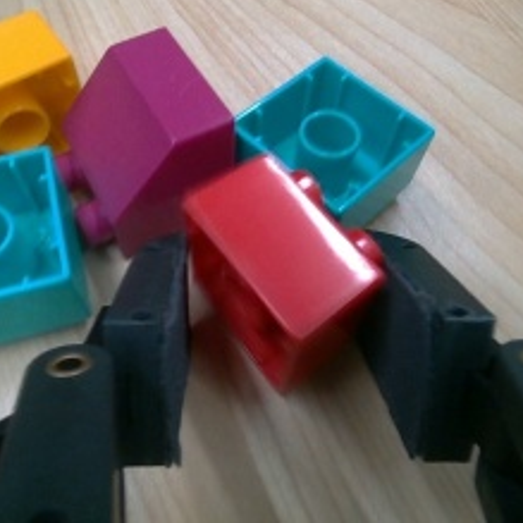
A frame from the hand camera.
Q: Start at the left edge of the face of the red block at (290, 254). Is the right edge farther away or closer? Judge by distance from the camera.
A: Farther away
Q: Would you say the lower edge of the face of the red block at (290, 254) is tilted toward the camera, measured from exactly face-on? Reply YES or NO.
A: YES
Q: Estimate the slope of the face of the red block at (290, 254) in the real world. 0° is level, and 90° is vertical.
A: 3°
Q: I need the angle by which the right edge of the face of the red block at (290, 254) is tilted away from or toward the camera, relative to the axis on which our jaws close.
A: Away from the camera by 1°
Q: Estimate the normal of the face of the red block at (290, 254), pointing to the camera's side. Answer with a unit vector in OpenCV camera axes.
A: [0.08, -0.43, -0.90]
